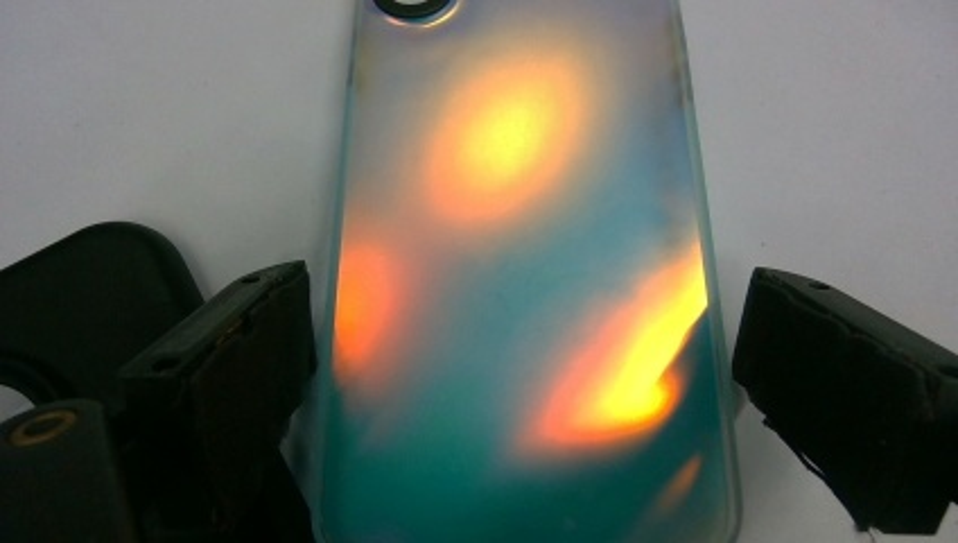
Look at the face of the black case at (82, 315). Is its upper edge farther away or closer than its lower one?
farther away

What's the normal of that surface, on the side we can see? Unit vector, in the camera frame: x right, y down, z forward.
(0.03, -0.28, -0.96)

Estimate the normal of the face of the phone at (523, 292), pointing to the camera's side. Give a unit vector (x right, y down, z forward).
(0.02, -0.28, -0.96)

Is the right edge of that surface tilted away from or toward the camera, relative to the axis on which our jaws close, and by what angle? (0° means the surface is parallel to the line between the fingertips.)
away from the camera by 1°

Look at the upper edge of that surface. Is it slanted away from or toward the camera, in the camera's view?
away from the camera

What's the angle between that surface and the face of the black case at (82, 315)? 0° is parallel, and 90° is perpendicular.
1°

